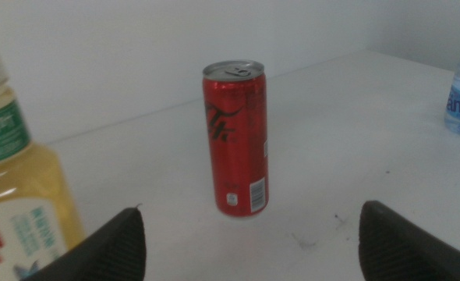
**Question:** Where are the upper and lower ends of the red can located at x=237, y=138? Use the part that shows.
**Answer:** x=231, y=60 and x=243, y=216

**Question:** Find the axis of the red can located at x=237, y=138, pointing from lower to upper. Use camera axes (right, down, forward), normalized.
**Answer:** x=-0.07, y=-0.86, z=-0.51

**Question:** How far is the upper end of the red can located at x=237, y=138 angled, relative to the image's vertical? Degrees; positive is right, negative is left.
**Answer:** -4

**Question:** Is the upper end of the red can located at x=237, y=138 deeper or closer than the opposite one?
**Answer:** closer

